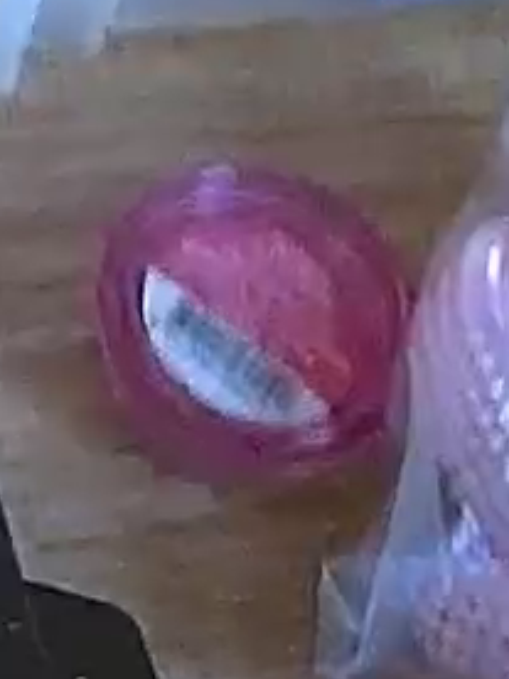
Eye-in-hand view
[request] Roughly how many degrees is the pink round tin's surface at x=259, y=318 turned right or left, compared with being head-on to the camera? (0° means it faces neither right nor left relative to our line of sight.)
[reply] right by 23°
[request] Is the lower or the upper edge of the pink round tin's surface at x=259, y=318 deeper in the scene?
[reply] the upper edge
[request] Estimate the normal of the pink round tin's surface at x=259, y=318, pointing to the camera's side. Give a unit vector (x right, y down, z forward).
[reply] (0.34, -0.49, -0.80)
